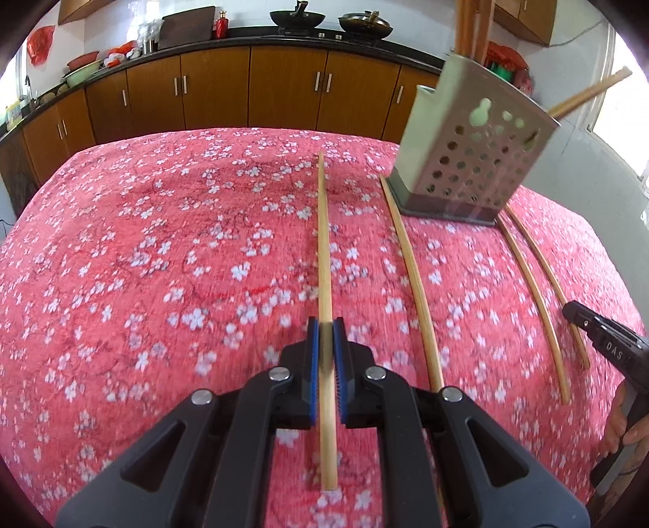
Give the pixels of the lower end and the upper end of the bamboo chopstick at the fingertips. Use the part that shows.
(329, 491) and (321, 152)
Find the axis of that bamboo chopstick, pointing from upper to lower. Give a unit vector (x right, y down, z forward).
x=0.02, y=0.79, z=-0.61
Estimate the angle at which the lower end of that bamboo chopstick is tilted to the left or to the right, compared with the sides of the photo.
1° right.
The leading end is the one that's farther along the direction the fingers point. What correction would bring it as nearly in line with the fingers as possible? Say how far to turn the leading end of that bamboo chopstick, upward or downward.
Turn it 37° down.
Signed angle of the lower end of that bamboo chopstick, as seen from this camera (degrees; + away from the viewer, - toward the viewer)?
-41
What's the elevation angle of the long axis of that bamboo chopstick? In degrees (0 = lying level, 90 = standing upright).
1°.
